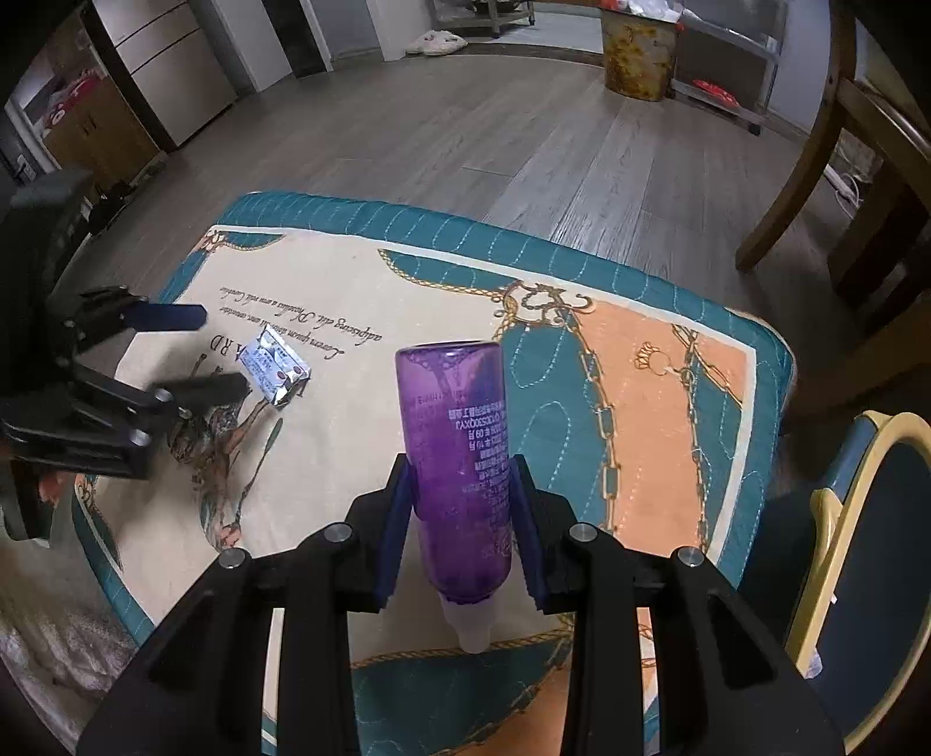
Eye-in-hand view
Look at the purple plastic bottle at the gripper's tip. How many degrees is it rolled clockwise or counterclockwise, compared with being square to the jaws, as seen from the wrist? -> 5° counterclockwise
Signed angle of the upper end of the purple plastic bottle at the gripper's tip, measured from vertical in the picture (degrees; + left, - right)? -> 5
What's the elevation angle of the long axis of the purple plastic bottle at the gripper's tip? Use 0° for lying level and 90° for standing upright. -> 31°
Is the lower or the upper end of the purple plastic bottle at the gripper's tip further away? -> lower
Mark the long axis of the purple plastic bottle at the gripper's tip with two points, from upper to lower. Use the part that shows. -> (x=450, y=342) and (x=473, y=603)
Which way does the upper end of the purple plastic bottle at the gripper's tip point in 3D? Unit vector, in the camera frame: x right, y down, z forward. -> (-0.08, -0.99, -0.12)
